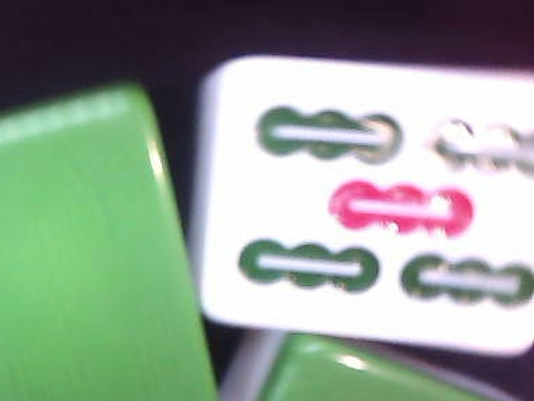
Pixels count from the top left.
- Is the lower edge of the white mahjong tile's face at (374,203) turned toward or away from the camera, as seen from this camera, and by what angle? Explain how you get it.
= Normal (right, down, forward): [0.26, 0.07, -0.96]
Result: 5 degrees away
